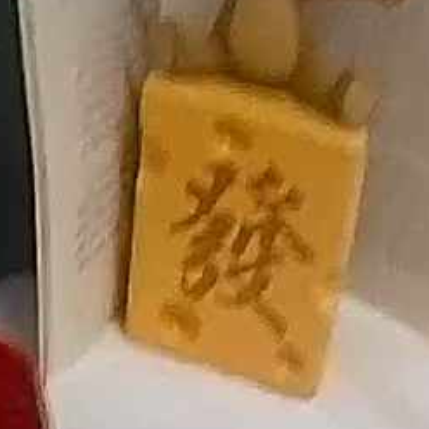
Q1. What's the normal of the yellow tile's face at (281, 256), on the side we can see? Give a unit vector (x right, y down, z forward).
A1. [-0.12, 0.31, -0.94]

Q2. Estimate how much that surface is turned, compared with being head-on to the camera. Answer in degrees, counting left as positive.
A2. 5

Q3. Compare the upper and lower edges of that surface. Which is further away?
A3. The lower edge.

